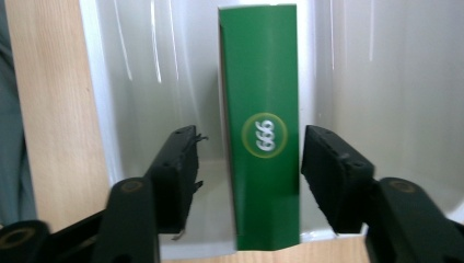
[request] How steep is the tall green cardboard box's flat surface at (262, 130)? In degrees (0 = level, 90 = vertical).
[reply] 5 degrees
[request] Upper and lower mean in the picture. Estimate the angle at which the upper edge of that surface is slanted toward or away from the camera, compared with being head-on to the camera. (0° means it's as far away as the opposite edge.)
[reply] toward by 11 degrees
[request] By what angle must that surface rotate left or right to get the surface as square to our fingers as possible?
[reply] turn it right by 2 degrees
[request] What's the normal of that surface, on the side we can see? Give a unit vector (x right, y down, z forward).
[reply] (-0.03, 0.19, -0.98)
